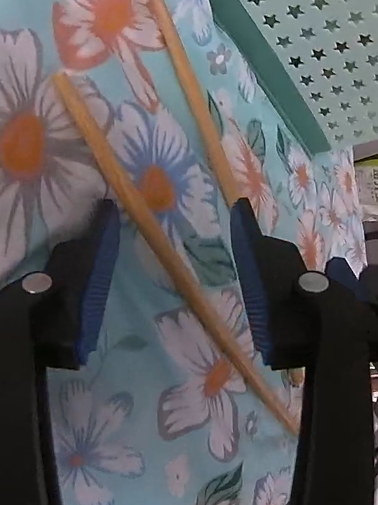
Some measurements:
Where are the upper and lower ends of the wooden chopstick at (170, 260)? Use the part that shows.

(58, 72) and (296, 435)

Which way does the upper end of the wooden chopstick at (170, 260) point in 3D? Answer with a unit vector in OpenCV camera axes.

[-0.44, -0.72, -0.53]

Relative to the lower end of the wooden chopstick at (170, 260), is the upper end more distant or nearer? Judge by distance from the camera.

nearer

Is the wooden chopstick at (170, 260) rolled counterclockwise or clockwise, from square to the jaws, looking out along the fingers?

counterclockwise

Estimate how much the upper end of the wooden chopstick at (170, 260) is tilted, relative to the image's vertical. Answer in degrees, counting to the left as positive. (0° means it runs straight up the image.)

33

